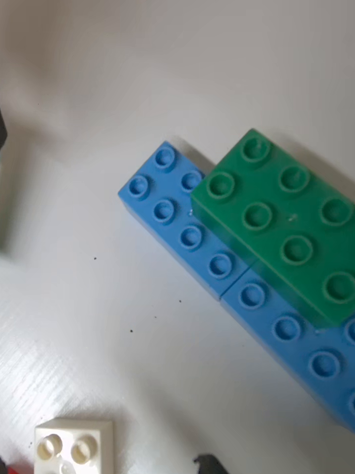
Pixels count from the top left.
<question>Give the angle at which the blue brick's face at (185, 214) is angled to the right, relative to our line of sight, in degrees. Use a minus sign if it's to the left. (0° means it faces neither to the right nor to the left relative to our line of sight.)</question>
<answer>-1</answer>
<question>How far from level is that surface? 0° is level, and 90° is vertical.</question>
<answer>1°</answer>
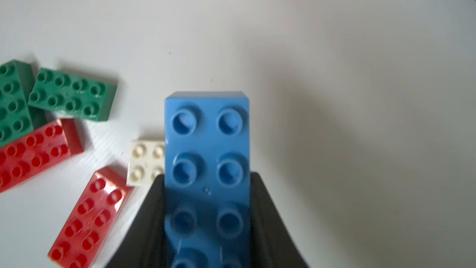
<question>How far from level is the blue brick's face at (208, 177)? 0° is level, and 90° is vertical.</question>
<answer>7°</answer>
